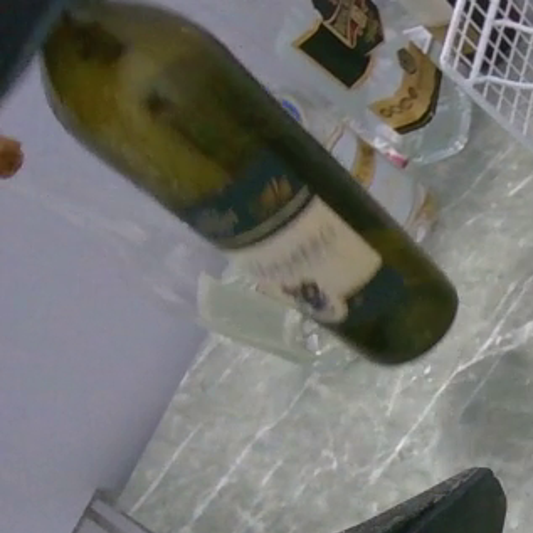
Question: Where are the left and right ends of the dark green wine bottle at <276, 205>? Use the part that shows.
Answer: <58, 16> and <435, 345>

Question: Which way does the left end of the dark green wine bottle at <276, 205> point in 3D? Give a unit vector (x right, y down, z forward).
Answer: [-0.69, -0.61, -0.39]

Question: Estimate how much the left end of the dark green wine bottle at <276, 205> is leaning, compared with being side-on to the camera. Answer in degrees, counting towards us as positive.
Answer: 22

